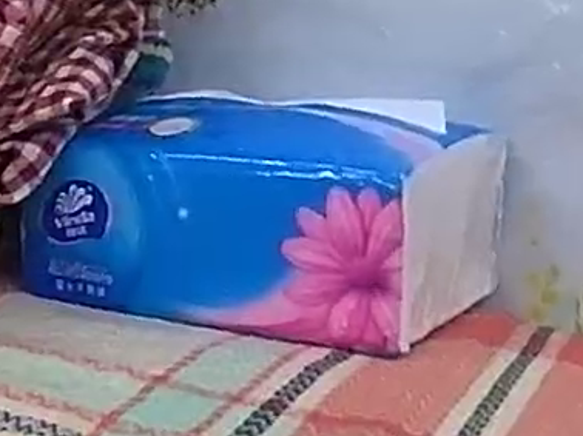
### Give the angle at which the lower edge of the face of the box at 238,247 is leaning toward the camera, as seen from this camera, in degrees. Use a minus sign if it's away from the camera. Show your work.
Normal (right, down, forward): x=-0.38, y=0.18, z=-0.91
Result: -13

